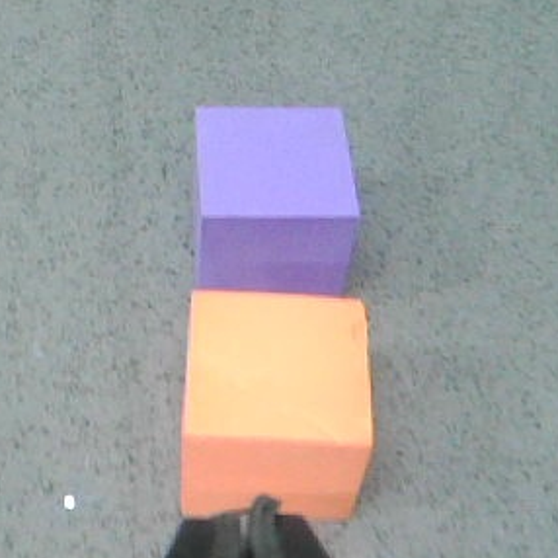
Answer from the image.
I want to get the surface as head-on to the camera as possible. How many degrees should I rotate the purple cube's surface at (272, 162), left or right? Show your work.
Normal (right, down, forward): x=0.08, y=-0.64, z=-0.76
Result: Turn it 6 degrees left
